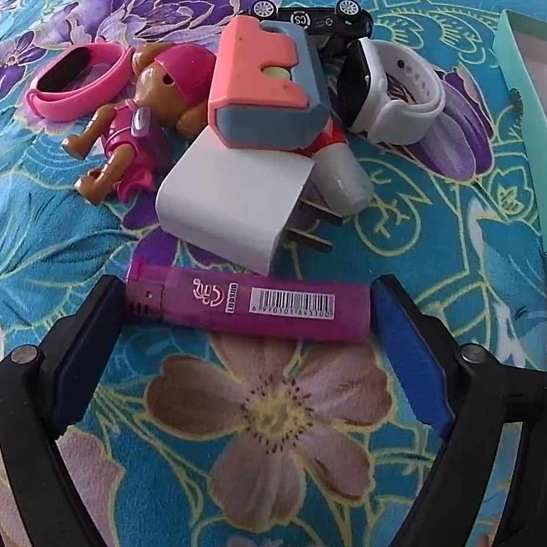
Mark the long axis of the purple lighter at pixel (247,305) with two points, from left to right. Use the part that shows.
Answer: (125,286) and (370,315)
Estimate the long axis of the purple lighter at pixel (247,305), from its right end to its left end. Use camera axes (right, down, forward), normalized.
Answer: x=-0.99, y=-0.10, z=0.04
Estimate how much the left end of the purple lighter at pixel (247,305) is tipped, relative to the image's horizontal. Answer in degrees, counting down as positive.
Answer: -7
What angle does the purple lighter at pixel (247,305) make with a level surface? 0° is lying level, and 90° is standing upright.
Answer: 1 deg
